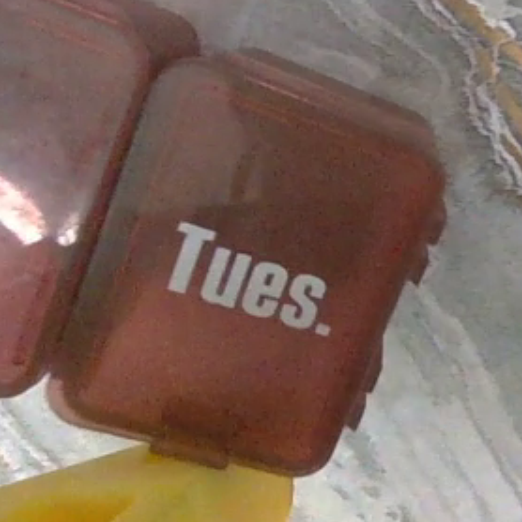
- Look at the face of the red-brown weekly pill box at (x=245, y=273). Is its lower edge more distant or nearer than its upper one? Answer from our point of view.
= more distant
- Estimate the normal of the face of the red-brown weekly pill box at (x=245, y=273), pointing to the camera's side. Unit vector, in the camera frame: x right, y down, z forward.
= (-0.18, 0.39, -0.91)
